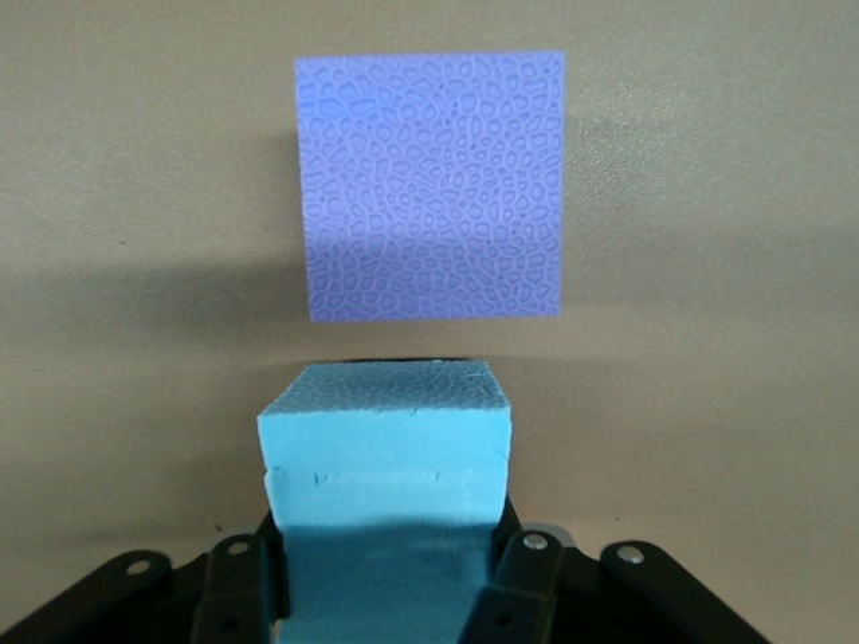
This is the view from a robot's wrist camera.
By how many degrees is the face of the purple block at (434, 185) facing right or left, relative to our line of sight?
Right by 1 deg.
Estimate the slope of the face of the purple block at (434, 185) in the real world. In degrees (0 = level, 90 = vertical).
1 deg.
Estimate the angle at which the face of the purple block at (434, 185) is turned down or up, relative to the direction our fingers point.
Down by 4 deg.
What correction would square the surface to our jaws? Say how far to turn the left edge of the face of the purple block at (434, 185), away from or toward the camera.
0 deg.
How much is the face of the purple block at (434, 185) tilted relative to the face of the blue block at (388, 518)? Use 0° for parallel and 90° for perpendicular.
2 deg.
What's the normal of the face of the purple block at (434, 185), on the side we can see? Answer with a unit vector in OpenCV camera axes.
x=0.01, y=0.18, z=-0.98
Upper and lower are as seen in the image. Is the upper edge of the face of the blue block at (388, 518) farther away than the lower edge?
No.
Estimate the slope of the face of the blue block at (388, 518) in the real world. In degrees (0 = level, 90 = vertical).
3 deg.
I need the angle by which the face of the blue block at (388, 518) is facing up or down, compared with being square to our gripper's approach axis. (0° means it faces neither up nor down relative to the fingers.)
Down by 4 deg.
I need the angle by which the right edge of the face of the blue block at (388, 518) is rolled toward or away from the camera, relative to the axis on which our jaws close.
Away from the camera by 3 deg.
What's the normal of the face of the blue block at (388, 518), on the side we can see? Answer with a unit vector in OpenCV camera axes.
x=0.05, y=0.18, z=-0.98
